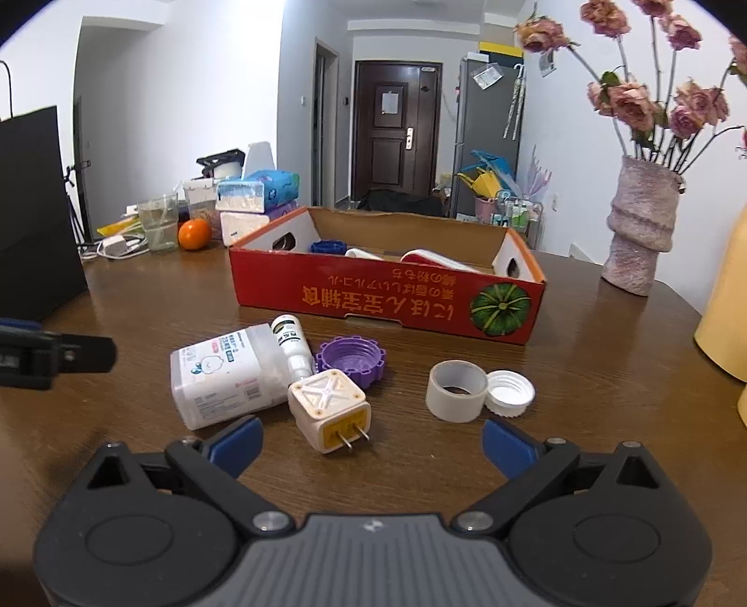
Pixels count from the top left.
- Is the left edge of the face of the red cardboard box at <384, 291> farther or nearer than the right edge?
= farther
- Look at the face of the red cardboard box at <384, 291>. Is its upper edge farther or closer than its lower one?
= closer
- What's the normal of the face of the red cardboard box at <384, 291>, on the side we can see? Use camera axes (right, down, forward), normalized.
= x=-0.21, y=0.48, z=-0.85
